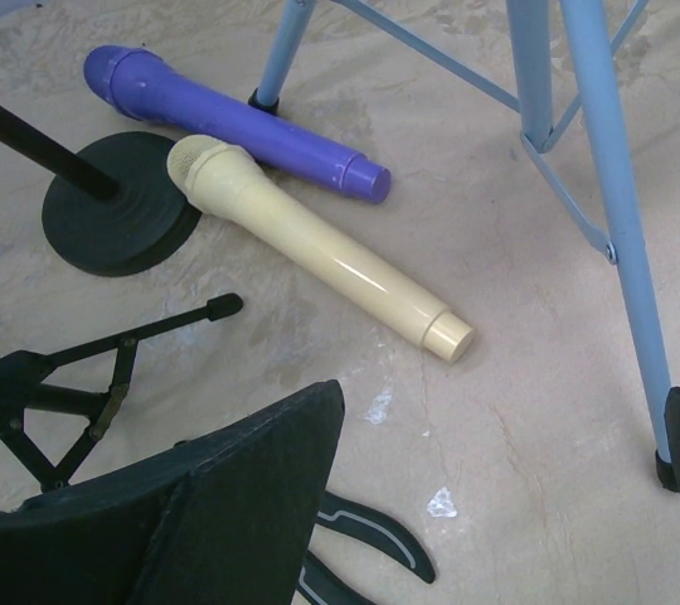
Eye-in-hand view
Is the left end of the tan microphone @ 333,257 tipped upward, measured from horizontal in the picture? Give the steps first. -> Ends: left 173,146; right 465,349
Result: yep
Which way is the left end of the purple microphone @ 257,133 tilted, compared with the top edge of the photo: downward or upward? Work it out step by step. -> Ends: left 85,61; right 389,187
Result: upward
